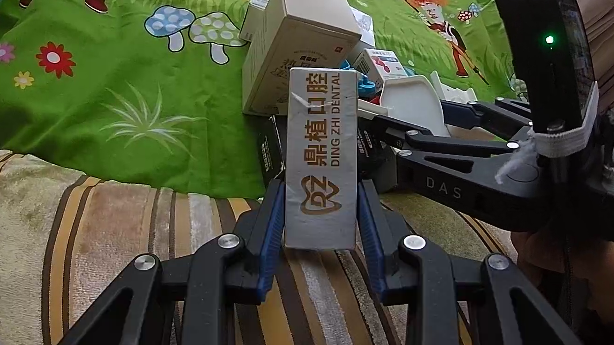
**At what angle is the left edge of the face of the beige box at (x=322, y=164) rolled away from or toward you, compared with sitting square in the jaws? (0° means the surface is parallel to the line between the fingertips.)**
5° away

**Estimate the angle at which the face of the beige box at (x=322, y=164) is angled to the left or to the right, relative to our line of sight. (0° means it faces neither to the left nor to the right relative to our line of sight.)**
3° left

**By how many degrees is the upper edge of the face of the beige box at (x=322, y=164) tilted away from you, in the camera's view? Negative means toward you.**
5

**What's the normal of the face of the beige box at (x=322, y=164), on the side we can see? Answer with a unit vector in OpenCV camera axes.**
[-0.11, -0.06, -0.99]

